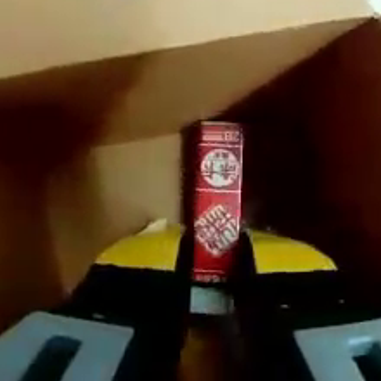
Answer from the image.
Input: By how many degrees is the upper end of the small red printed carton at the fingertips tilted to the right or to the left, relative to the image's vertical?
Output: Right by 3°
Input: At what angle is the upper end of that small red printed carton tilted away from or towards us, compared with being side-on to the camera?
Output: Towards by 2°
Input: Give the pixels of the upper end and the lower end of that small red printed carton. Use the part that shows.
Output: <220, 121> and <211, 283>
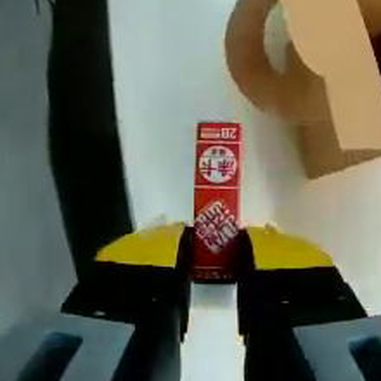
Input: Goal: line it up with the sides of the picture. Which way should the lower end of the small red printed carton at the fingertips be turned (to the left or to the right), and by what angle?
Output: Turn it right by 1°
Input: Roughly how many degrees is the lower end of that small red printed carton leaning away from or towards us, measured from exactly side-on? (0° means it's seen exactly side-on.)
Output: Towards by 6°
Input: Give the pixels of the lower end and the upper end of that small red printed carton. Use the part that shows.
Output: <215, 283> and <218, 122>
